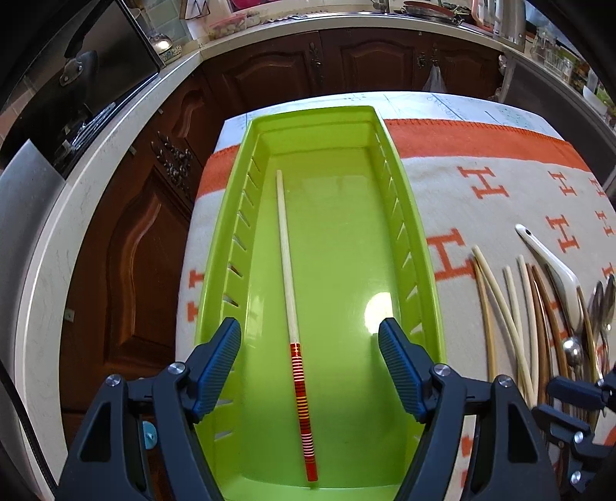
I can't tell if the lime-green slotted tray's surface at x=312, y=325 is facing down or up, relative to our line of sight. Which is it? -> Up
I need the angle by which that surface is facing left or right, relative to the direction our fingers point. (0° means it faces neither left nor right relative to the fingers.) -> 12° left
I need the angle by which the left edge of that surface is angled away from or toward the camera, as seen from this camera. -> 7° away from the camera
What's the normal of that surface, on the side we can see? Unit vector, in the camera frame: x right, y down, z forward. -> x=-0.15, y=-0.47, z=-0.87
